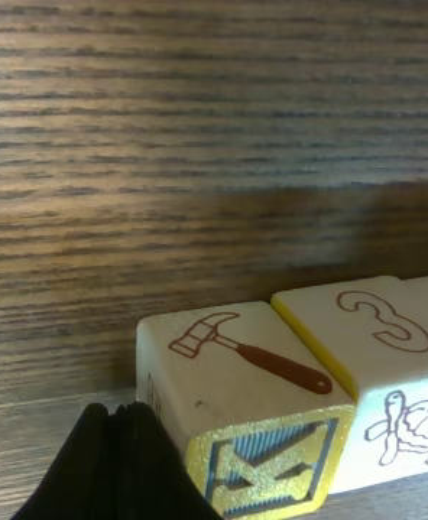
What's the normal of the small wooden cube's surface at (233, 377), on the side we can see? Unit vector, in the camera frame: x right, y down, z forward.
(0.13, -0.83, -0.55)
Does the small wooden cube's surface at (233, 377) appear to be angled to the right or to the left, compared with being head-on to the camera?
Right.
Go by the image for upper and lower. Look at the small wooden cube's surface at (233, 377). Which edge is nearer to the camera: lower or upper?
Lower.
